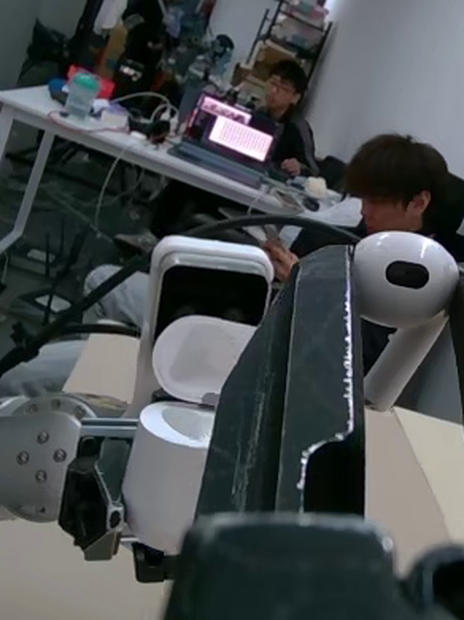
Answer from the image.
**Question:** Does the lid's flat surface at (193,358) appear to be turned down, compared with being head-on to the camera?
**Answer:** no

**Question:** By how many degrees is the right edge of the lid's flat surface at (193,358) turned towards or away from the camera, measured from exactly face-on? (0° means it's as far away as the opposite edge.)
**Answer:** 8° towards

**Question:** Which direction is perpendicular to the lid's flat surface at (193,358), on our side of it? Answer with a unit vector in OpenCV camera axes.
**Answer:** (-0.08, -0.45, -0.89)

